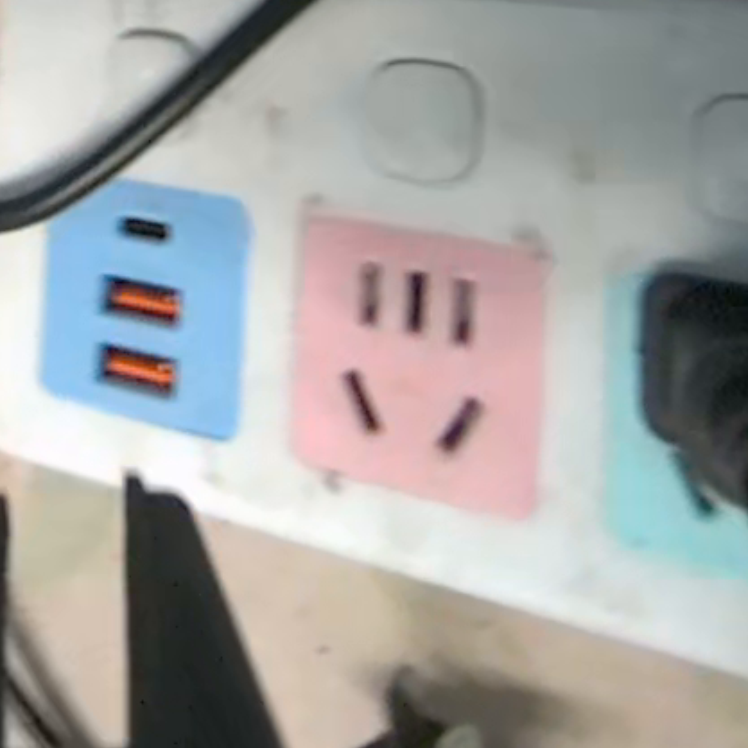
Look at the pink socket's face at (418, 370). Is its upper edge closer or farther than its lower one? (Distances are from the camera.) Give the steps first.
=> Normal (right, down, forward): (-0.24, 0.26, -0.94)
Result: closer
